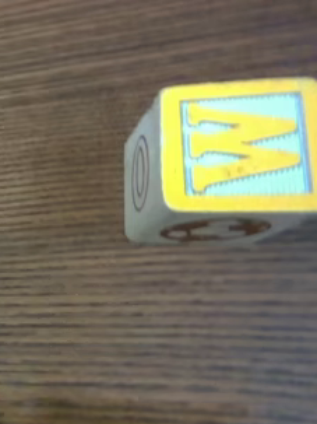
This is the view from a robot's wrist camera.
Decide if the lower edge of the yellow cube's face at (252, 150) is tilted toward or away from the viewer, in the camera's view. toward the viewer
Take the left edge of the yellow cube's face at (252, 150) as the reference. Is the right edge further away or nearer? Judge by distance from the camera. further away
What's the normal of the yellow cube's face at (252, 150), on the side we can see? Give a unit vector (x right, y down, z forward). [0.29, -0.28, -0.92]
